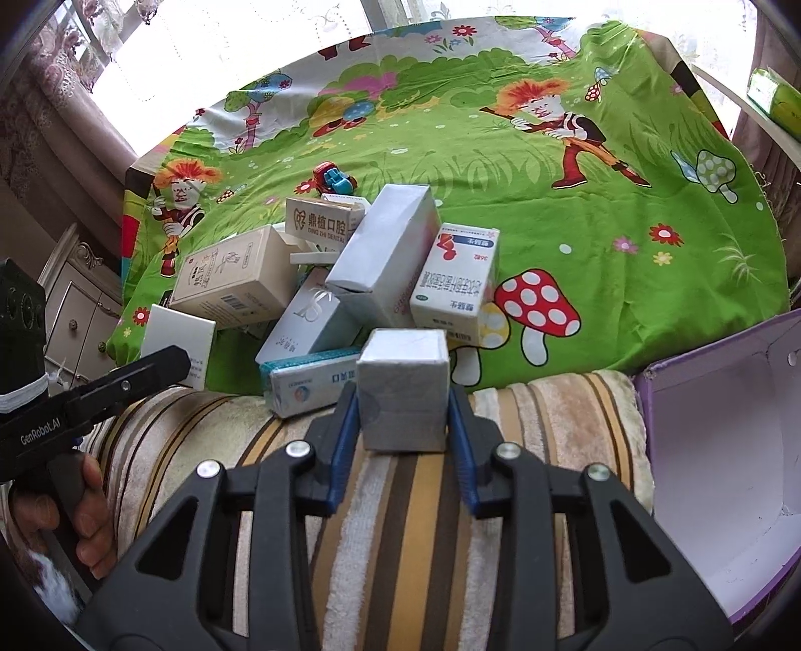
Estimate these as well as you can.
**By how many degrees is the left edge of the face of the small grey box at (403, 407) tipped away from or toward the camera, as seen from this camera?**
6 degrees away from the camera.

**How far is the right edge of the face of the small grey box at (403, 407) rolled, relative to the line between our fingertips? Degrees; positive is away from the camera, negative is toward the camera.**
-5

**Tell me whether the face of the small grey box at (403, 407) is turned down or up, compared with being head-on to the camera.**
Down.

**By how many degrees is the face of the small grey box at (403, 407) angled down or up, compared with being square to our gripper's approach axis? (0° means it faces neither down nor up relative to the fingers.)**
0 degrees.

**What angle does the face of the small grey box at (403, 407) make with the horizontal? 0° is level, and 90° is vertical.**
46 degrees.

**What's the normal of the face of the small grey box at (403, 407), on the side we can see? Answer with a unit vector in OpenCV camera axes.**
(-0.10, 0.30, -0.95)

